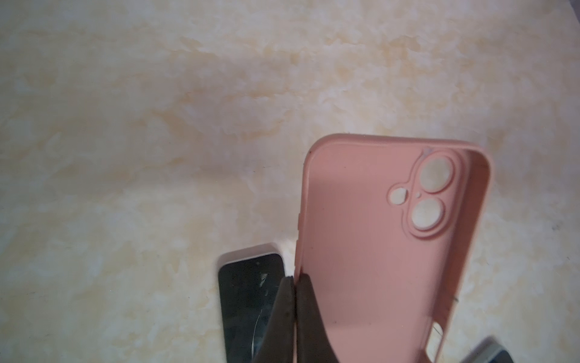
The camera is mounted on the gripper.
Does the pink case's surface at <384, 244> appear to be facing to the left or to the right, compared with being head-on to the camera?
right
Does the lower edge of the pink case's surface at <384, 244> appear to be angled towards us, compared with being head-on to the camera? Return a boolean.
false
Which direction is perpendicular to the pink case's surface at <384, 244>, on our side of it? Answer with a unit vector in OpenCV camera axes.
[0.07, 0.23, -0.97]
